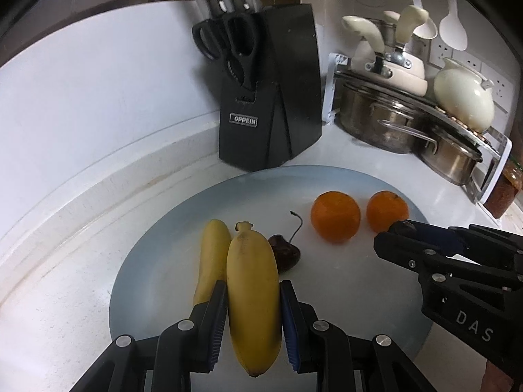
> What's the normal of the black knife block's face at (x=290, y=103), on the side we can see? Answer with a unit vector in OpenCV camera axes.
(0.78, 0.43, -0.47)
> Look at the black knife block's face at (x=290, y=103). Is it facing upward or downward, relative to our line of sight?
down
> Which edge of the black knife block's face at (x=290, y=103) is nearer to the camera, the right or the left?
left
